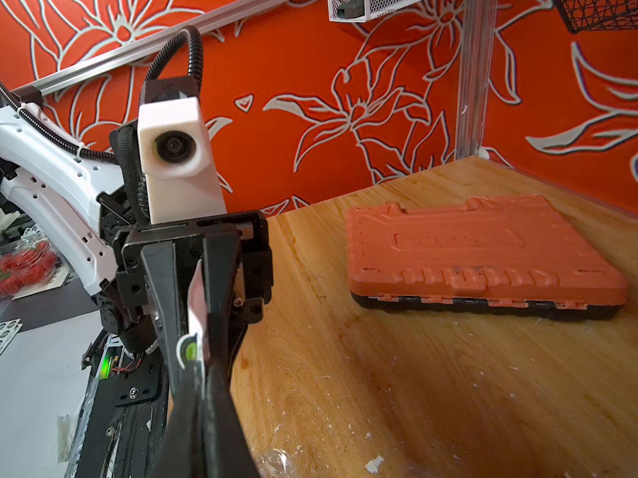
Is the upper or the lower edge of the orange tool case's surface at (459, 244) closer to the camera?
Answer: The lower edge.
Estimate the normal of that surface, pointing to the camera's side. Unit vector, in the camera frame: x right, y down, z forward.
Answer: (-0.11, -0.79, -0.60)
